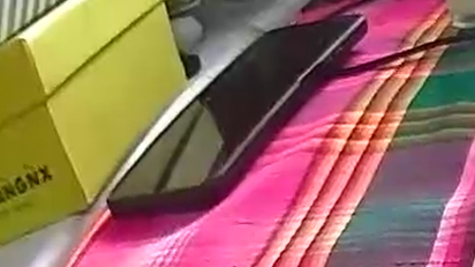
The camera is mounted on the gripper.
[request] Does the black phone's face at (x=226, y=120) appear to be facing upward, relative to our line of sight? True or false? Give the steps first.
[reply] Normal (right, down, forward): x=-0.42, y=-0.83, z=-0.38
Result: true
